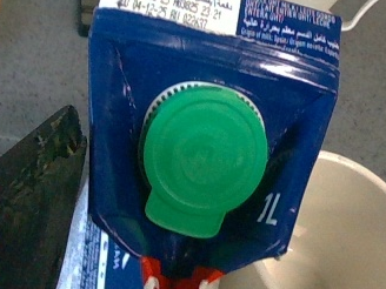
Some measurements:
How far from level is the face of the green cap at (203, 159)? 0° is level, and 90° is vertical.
64 degrees
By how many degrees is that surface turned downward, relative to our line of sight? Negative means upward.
26
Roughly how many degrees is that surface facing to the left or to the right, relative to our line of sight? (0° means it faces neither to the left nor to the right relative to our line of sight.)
2 degrees right
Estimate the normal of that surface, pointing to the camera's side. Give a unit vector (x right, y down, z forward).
(0.01, 0.40, -0.91)
